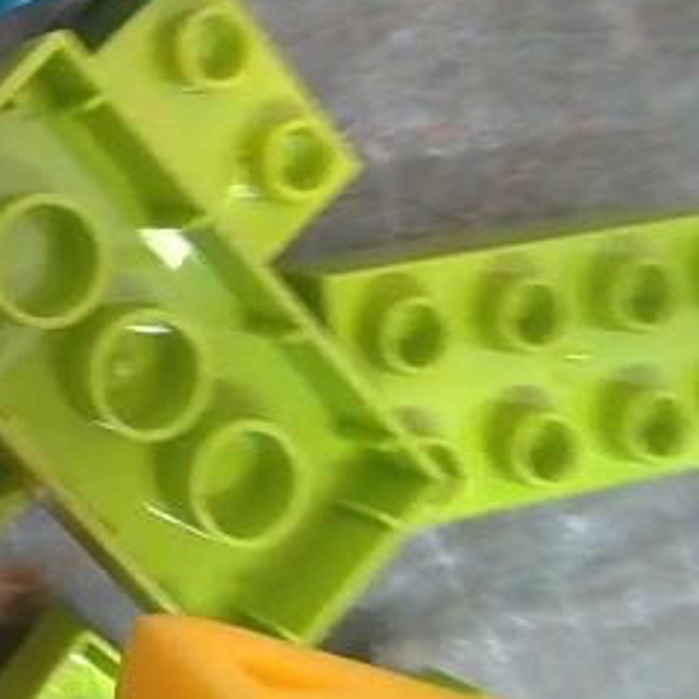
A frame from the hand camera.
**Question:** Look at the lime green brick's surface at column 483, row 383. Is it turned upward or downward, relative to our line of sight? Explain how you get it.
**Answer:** Normal (right, down, forward): (0.64, 0.08, -0.77)
Result: Downward.

